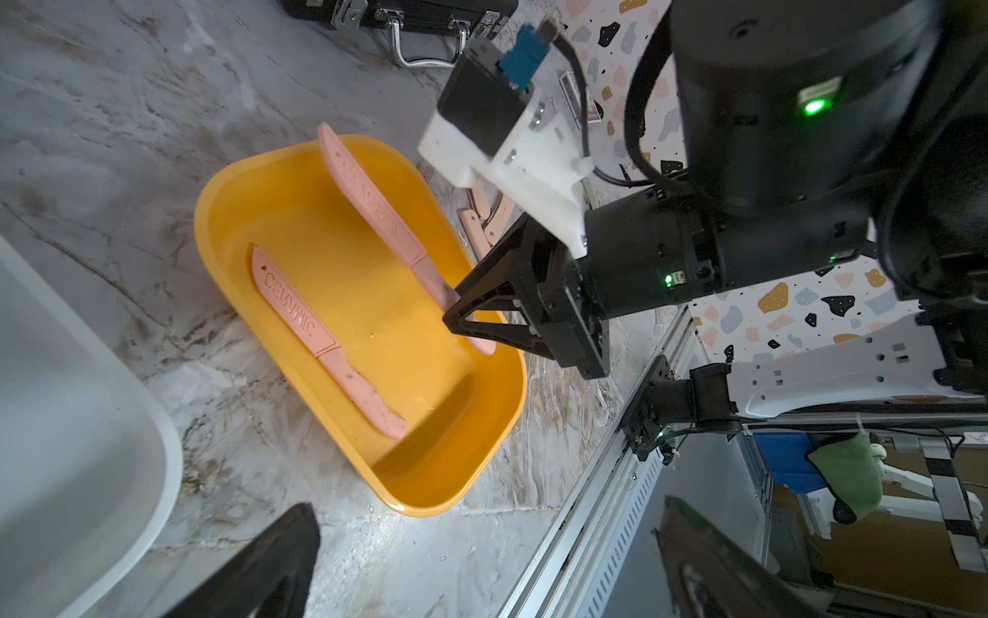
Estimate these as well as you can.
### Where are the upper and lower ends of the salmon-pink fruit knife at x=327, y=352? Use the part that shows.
x=245, y=251 and x=400, y=440

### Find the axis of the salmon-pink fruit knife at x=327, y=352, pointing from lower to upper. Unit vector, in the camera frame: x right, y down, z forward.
[-0.58, -0.79, -0.18]

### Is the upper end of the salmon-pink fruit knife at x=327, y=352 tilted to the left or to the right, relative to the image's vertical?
left

